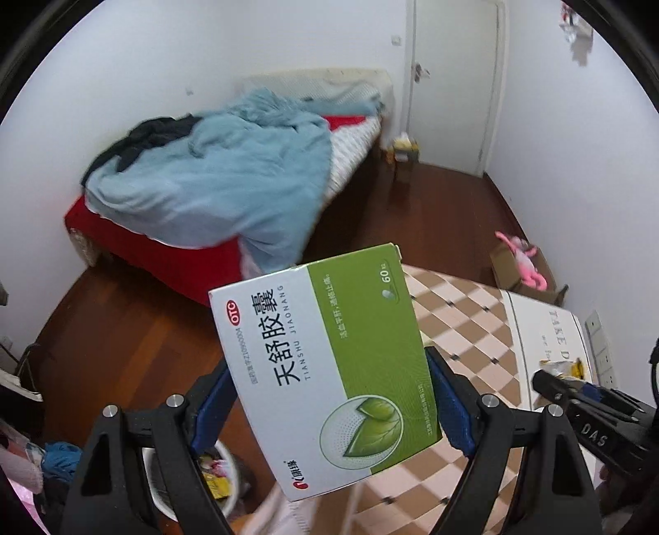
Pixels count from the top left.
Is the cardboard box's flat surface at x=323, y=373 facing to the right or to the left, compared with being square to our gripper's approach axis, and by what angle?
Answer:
Right by 11°
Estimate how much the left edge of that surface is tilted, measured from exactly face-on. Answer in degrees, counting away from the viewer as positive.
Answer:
-9
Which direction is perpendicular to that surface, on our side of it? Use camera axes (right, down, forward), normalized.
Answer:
x=0.18, y=-0.19, z=-0.96
